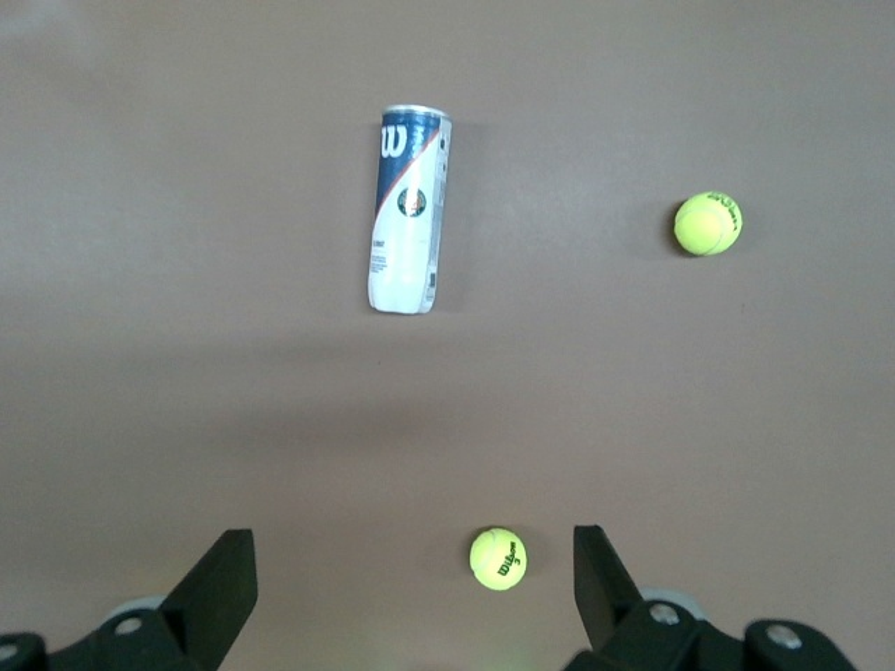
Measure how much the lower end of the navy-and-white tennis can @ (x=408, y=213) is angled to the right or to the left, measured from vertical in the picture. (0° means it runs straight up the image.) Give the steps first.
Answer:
Ends: lower (x=399, y=313); upper (x=417, y=105)
Result: 5° to the left
